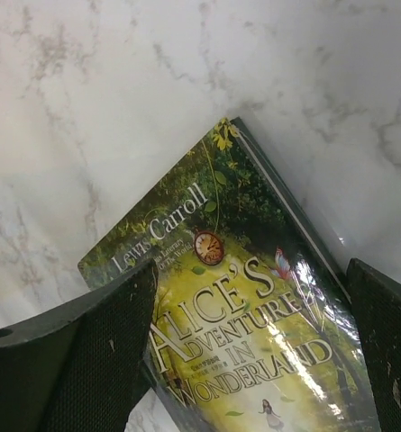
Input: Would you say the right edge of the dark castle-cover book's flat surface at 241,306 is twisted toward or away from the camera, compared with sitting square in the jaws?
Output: Toward
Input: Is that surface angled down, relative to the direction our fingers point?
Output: No
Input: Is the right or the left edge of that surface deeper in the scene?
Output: Left
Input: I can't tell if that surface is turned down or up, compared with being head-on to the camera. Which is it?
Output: Down
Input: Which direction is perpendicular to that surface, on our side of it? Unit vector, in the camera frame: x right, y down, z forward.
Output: (-0.57, 0.22, -0.79)
